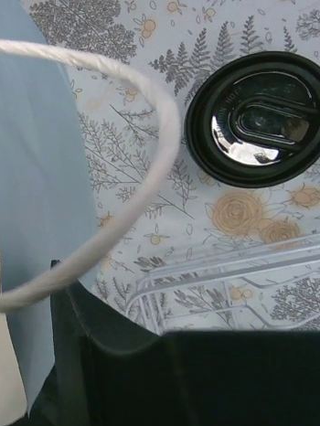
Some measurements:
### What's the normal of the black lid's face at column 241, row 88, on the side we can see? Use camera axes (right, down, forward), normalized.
(0.03, 0.10, -1.00)

